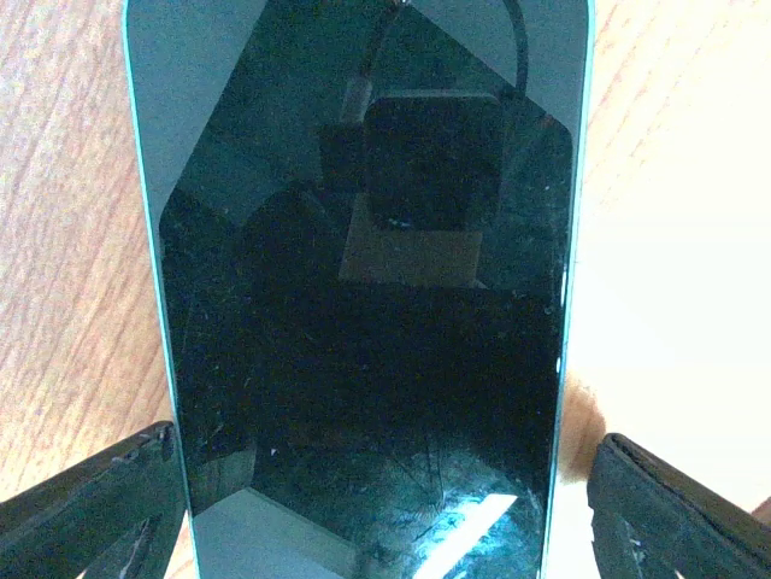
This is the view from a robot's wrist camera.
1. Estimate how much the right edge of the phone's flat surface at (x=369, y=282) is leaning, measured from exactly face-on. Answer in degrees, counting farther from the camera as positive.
-4
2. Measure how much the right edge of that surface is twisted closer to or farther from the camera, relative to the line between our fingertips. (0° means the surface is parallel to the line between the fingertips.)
1° closer
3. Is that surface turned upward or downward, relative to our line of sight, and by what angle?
13° down
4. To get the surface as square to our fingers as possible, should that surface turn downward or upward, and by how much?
Turn it 14° down
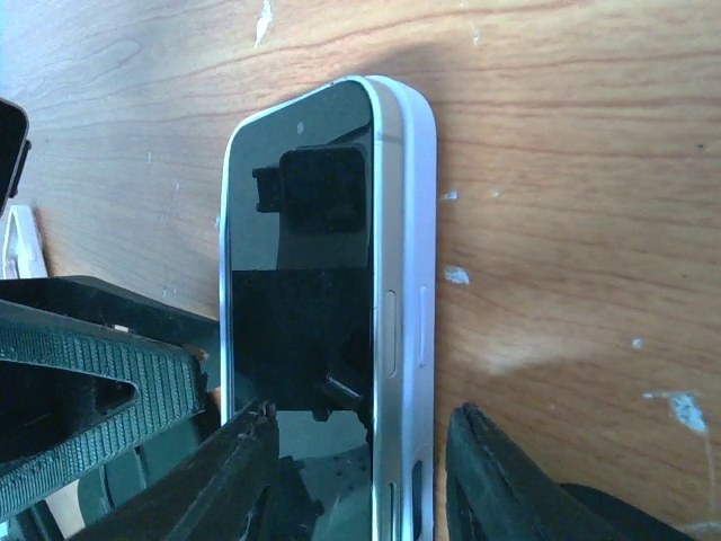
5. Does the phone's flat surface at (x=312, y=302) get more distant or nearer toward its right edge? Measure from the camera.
Nearer
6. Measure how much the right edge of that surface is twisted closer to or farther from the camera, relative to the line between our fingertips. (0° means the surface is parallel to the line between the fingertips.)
45° closer
